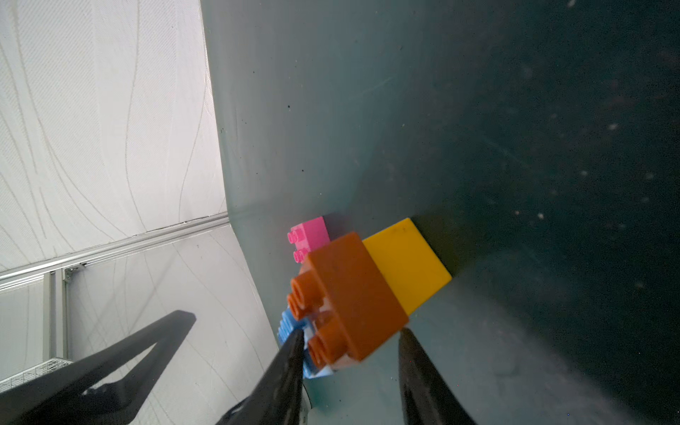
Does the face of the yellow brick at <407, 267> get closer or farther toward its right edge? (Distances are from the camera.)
farther
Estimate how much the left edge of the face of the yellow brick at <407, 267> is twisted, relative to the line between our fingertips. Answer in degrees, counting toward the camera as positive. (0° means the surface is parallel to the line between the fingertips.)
11
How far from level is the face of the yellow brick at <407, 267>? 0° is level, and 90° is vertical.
82°
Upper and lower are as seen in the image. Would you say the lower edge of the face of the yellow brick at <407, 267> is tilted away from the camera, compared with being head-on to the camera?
nope
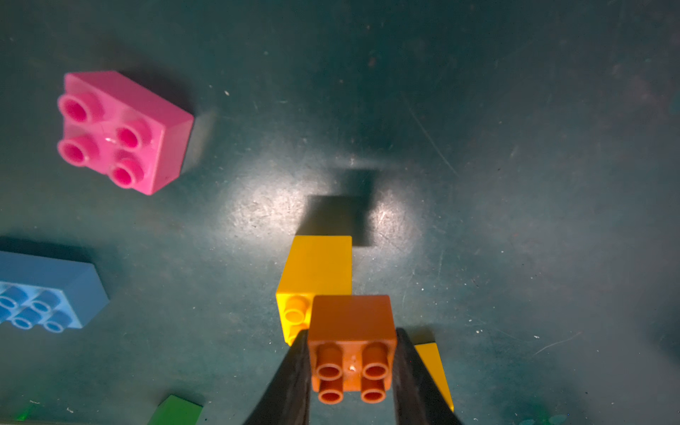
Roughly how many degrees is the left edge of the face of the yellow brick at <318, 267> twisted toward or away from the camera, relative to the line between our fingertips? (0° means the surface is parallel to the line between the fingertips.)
2° toward
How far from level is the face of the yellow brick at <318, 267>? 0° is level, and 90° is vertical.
88°
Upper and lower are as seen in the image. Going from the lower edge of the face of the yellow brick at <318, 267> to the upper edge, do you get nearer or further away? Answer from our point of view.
further away
